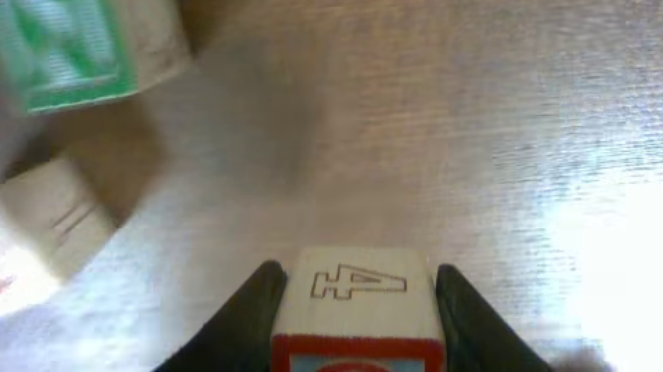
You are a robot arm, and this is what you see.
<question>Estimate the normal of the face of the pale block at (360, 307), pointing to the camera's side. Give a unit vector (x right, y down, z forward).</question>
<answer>(0.00, -0.89, -0.46)</answer>
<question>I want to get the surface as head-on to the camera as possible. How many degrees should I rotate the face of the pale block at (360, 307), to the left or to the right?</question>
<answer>turn it to the left by 2 degrees</answer>
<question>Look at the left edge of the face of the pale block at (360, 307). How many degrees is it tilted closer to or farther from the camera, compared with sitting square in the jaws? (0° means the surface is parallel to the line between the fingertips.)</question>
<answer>closer to the camera by 1 degree</answer>
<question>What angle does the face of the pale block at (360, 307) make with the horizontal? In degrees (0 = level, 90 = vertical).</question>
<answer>89 degrees</answer>
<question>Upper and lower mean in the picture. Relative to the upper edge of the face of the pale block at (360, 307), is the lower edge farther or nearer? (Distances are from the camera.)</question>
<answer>nearer</answer>
